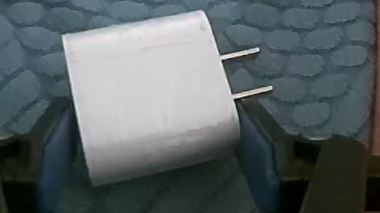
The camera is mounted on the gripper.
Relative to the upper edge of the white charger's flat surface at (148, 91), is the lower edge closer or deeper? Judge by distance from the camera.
Closer
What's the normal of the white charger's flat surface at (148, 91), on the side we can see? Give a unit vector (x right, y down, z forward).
x=0.04, y=-0.25, z=-0.97
